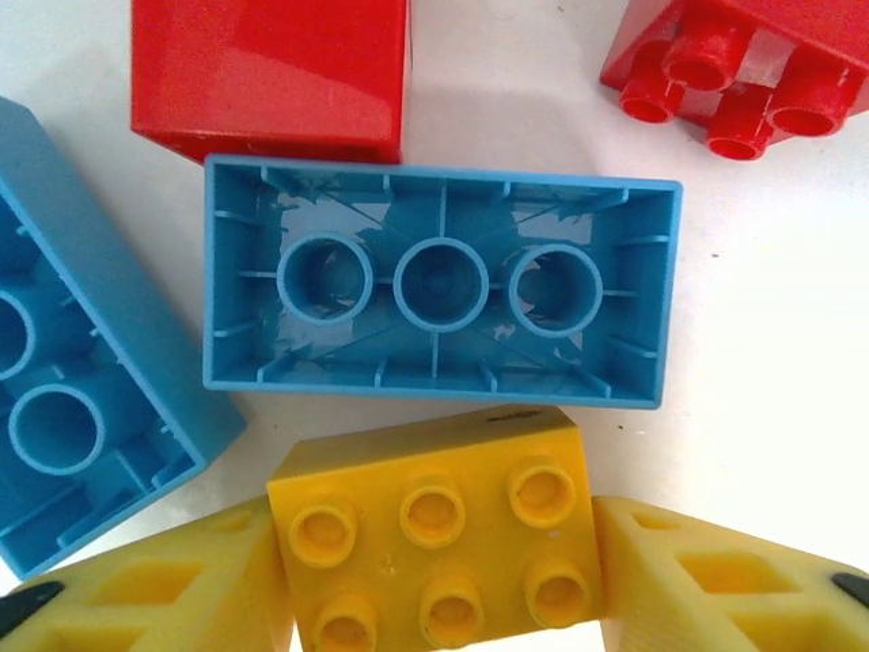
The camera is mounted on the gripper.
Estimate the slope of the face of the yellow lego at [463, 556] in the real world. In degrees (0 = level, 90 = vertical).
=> 2 degrees
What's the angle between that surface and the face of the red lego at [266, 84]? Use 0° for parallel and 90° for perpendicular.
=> 4 degrees
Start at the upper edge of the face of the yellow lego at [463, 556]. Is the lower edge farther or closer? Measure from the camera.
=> farther
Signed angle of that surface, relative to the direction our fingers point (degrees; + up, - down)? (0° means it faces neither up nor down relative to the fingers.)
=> 22
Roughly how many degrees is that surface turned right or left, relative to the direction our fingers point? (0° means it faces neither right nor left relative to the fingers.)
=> right by 3 degrees
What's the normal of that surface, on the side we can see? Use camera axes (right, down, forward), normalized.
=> x=0.03, y=0.07, z=-1.00
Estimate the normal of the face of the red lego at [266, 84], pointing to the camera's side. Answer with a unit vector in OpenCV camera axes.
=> x=0.02, y=0.15, z=-0.99
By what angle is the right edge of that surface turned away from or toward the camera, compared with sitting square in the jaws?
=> away by 2 degrees
